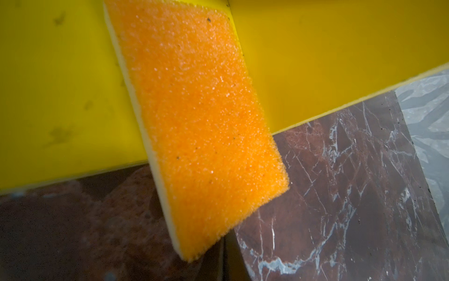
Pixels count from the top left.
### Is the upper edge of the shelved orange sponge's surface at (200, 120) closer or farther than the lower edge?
farther

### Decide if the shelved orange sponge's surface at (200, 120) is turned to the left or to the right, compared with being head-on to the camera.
right

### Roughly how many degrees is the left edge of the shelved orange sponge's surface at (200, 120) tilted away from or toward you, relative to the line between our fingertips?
toward by 29 degrees

